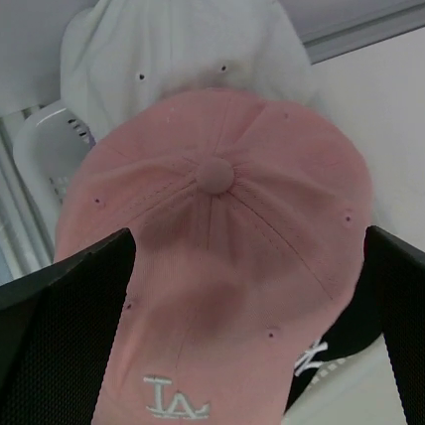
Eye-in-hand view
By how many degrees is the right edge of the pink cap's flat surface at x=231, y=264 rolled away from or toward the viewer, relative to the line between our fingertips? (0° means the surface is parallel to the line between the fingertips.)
away by 3 degrees
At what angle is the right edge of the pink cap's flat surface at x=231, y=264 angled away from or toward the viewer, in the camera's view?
0 degrees
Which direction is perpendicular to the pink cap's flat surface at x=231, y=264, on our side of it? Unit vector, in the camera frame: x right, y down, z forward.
x=-0.05, y=-0.05, z=-1.00
